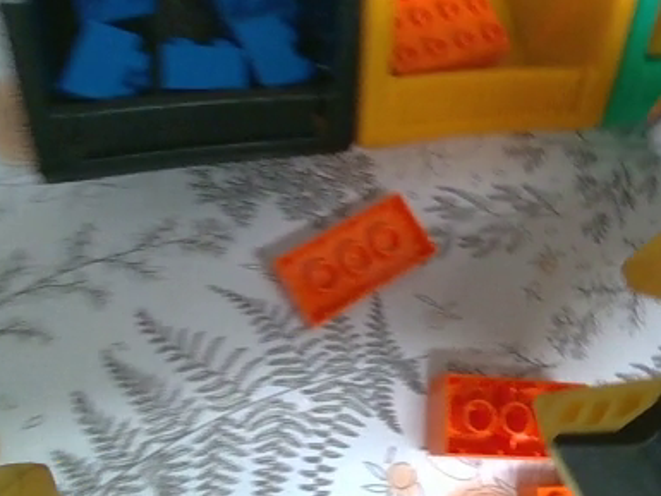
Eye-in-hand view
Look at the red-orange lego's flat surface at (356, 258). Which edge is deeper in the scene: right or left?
right
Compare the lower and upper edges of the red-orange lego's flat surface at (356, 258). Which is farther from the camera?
upper
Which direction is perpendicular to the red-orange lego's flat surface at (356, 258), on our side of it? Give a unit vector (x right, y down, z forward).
x=0.20, y=-0.28, z=-0.94
